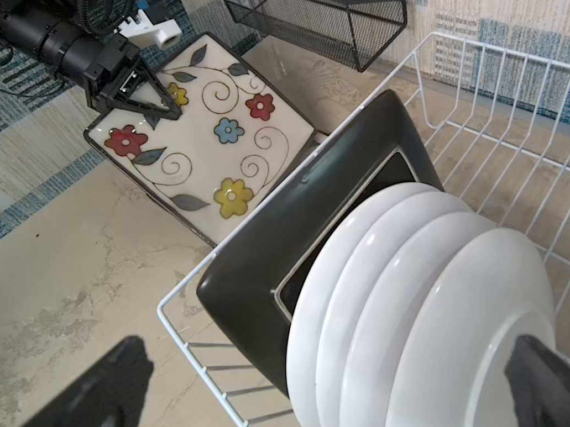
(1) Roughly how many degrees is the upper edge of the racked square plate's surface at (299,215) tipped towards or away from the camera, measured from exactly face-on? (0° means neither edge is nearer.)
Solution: 4° away from the camera
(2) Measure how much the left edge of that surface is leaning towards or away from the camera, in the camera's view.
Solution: 14° towards the camera
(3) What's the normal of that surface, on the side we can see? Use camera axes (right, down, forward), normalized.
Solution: x=0.20, y=-0.07, z=-0.98
